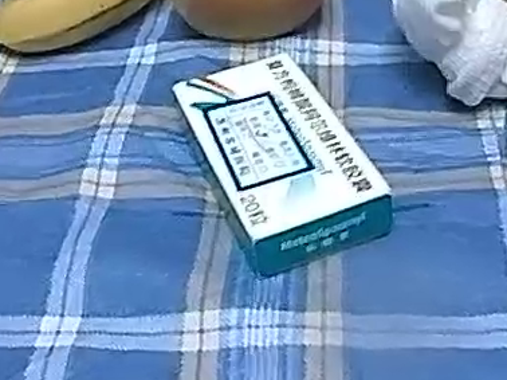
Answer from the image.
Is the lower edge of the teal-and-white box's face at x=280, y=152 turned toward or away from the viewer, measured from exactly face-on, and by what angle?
toward by 48 deg

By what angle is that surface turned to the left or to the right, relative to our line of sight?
left by 6 deg

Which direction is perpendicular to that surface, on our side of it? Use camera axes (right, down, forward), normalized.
x=-0.10, y=-0.71, z=-0.70

